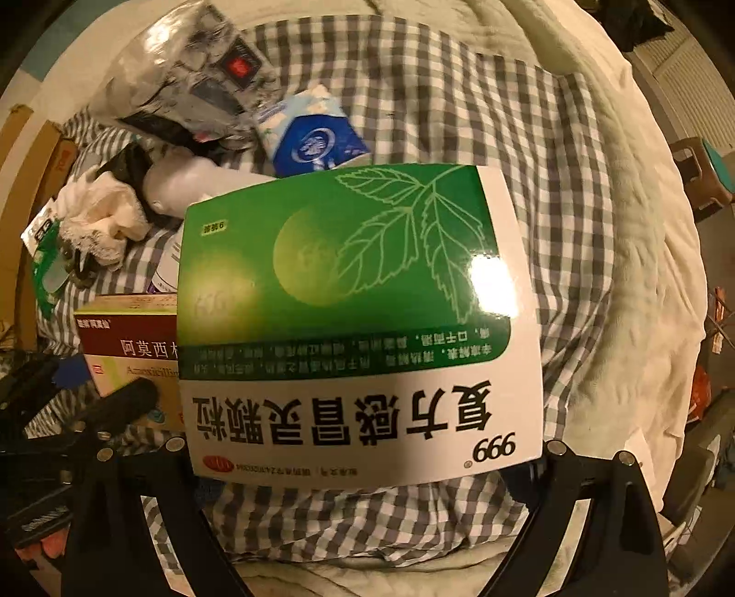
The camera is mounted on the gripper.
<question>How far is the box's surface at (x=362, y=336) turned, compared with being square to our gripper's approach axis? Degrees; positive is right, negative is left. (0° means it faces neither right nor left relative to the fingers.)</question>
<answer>-3</answer>
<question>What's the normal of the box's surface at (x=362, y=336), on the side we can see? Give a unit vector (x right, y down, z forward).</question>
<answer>x=-0.04, y=-0.14, z=-0.99</answer>
